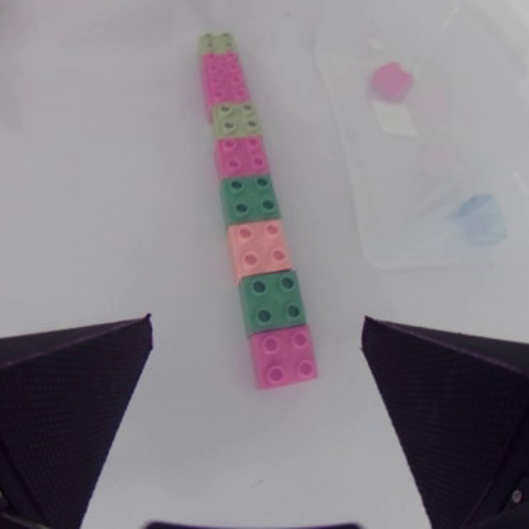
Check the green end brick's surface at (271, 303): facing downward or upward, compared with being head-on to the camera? Up
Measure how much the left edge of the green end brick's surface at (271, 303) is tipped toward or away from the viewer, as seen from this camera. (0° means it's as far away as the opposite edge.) 10 degrees toward
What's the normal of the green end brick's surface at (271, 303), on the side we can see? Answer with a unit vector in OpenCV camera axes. (0.15, -0.31, -0.94)
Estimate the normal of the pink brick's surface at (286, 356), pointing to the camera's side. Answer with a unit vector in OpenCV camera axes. (0.16, -0.29, -0.94)
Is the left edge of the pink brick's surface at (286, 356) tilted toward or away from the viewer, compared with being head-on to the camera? Toward
